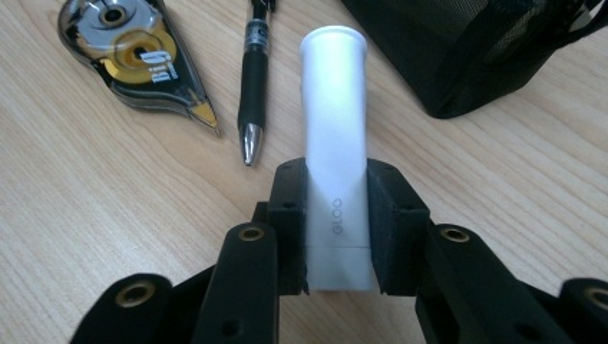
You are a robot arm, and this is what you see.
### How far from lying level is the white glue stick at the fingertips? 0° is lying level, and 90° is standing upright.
11 degrees

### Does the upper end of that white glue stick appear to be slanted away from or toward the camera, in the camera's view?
away

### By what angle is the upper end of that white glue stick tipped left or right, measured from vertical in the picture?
1 degree left

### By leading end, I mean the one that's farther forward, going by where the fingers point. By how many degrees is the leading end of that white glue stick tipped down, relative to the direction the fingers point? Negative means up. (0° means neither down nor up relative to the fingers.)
-60

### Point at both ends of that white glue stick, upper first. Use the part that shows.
(336, 25) and (339, 290)

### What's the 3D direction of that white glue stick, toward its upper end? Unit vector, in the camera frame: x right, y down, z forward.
[0.01, -0.98, 0.20]

